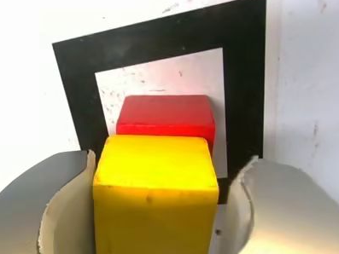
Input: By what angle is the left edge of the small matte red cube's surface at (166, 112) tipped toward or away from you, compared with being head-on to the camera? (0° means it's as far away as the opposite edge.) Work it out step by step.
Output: Normal (right, down, forward): (0.02, -0.92, -0.40)
Result: 2 degrees toward me
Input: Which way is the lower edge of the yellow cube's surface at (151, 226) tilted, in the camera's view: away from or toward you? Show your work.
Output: Normal (right, down, forward): (0.04, 0.35, -0.94)
Result: away from me
